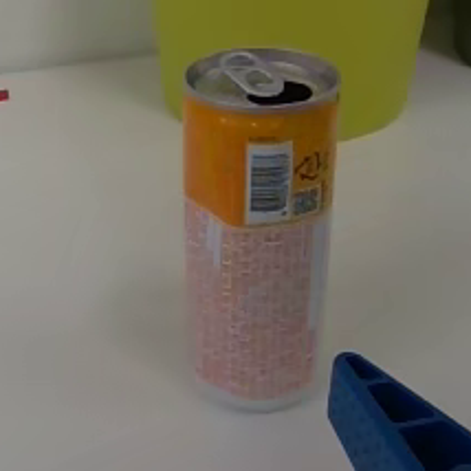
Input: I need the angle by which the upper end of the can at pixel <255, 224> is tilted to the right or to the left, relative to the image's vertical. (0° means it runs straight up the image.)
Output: 1° to the right
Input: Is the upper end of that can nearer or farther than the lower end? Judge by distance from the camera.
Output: nearer
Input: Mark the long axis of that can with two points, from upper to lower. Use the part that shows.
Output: <259, 49> and <250, 405>
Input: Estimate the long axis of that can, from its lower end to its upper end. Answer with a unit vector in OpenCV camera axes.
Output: x=0.02, y=-0.85, z=-0.53
